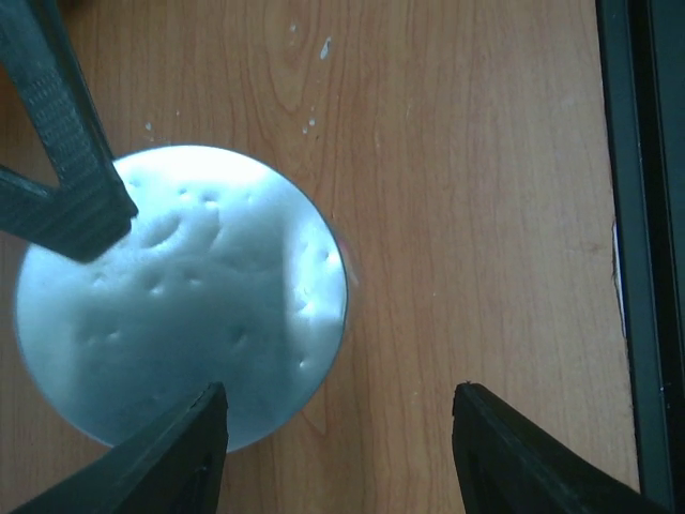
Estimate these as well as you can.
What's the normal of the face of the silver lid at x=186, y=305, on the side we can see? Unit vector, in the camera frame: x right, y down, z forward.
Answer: (0.23, 0.00, -0.97)
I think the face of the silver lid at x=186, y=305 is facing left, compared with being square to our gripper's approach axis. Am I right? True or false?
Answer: false
